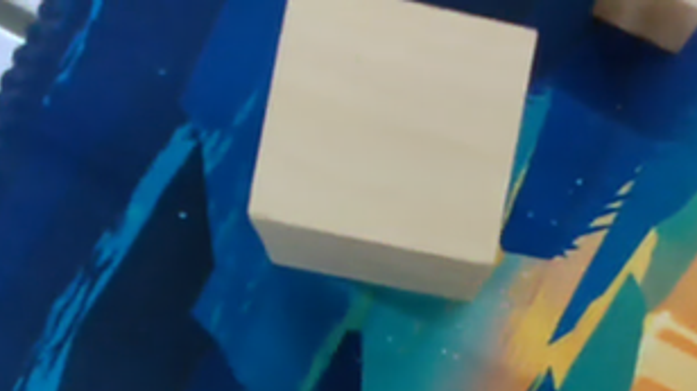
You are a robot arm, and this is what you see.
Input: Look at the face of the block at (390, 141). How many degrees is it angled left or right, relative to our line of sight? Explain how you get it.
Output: Normal (right, down, forward): x=-0.04, y=-0.24, z=-0.97
Result: 0°
